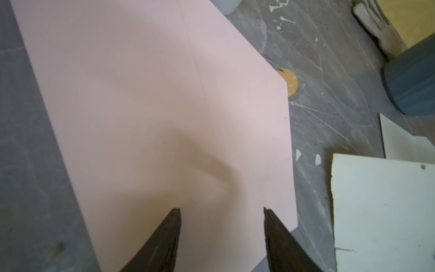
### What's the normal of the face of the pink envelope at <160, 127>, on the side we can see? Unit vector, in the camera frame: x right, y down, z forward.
x=0.40, y=-0.20, z=-0.89

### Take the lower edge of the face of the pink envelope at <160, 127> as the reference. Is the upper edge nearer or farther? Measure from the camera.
farther

